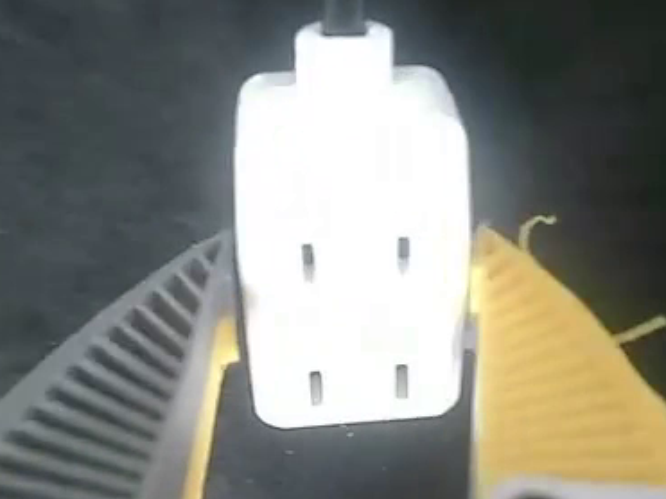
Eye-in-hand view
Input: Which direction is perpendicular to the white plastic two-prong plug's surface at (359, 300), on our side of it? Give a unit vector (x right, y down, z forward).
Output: [0.01, 0.49, -0.87]
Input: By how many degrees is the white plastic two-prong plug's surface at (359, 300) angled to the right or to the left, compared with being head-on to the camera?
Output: 3 degrees to the right
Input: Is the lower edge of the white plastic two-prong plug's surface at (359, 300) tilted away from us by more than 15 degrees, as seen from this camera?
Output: yep
